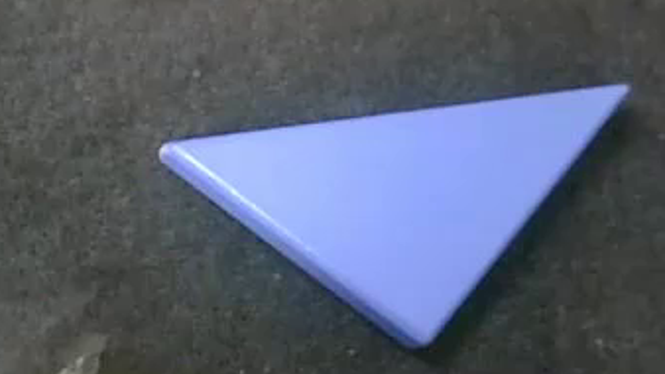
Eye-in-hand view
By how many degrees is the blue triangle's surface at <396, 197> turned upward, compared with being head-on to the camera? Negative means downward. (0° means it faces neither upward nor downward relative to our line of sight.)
14
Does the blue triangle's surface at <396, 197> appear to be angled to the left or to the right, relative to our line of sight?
To the right.
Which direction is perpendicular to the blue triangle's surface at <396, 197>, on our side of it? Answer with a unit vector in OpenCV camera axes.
[0.23, -0.24, -0.94]
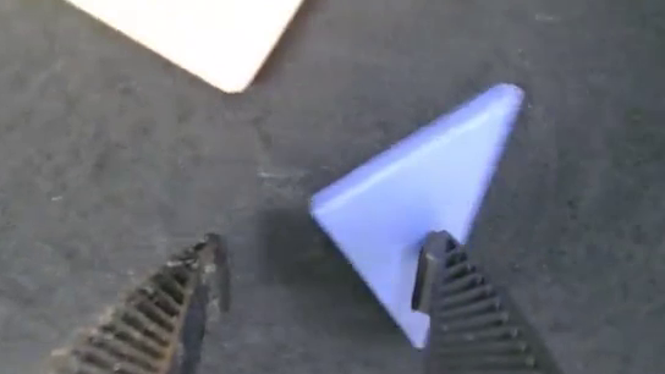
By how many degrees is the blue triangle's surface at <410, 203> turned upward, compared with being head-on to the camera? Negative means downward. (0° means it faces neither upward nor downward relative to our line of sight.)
-28
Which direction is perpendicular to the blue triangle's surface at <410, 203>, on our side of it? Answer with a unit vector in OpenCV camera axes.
[0.12, 0.43, -0.89]
